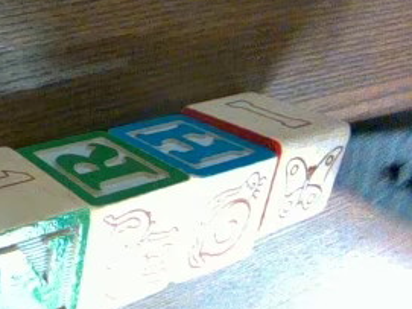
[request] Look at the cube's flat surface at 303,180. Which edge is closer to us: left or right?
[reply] the left edge
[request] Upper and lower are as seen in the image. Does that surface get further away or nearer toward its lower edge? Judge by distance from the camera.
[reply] further away
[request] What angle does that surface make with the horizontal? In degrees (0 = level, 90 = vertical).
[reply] 1 degree
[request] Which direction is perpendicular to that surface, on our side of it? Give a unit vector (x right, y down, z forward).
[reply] (0.76, 0.40, -0.51)
